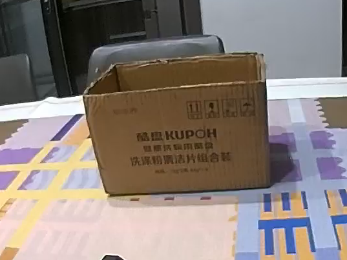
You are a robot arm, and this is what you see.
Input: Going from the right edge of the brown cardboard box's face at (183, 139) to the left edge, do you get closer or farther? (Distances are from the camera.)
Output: Farther
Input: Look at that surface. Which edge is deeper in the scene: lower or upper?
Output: Lower
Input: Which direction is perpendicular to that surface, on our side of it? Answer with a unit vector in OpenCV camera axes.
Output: x=-0.17, y=0.44, z=-0.88
